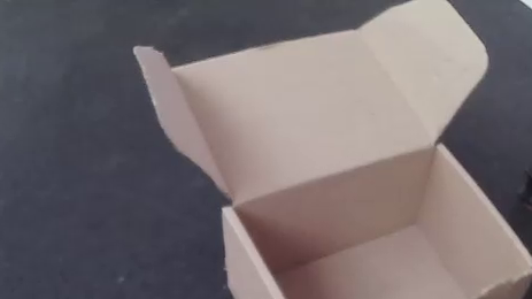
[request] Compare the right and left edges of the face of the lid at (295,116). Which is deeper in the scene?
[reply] Right.
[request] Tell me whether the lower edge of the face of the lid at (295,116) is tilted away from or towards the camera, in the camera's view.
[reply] Towards.
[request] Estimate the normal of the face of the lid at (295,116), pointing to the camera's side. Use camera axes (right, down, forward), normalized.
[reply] x=0.11, y=-0.59, z=-0.80
